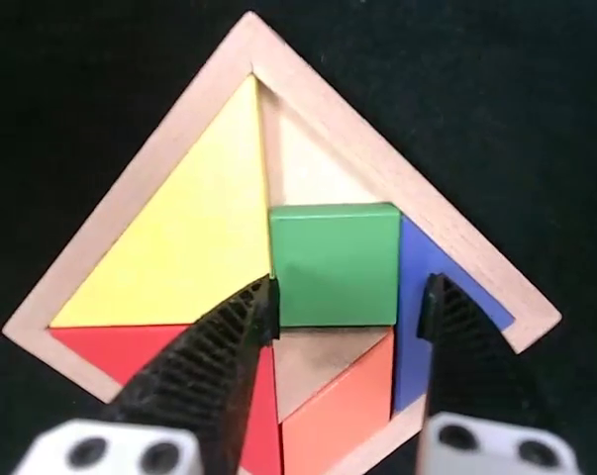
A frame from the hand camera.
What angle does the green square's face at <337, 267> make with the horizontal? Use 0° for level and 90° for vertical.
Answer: 2°
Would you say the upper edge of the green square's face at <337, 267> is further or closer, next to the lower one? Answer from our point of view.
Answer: closer
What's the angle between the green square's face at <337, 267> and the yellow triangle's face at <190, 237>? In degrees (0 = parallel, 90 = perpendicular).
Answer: 2°
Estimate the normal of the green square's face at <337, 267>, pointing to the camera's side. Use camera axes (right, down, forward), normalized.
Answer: [-0.04, 0.34, -0.94]
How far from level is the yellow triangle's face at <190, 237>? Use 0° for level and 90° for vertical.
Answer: 2°
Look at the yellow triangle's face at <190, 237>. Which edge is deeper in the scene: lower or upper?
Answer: the lower edge
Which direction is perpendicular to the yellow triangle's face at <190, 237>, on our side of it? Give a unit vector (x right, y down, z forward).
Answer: [-0.04, 0.31, -0.95]
